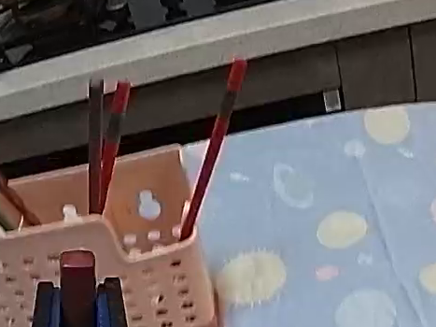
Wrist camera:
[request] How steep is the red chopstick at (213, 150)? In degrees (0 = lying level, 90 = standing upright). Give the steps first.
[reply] Ends: lower (182, 241); upper (241, 58)
Axis, upper to lower (right, down, forward): [-0.30, 0.89, 0.35]
Up: [-0.20, -0.83, -0.53]
Result: 59 deg
